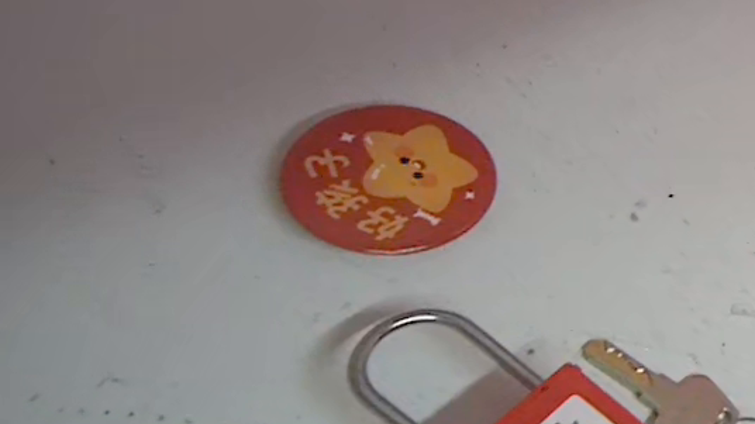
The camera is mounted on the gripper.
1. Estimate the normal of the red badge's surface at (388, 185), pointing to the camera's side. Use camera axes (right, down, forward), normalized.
x=0.23, y=-0.45, z=-0.86
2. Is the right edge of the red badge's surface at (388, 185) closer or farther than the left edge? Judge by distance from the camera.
Farther
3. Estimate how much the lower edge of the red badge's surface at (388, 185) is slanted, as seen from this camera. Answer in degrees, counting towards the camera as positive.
28
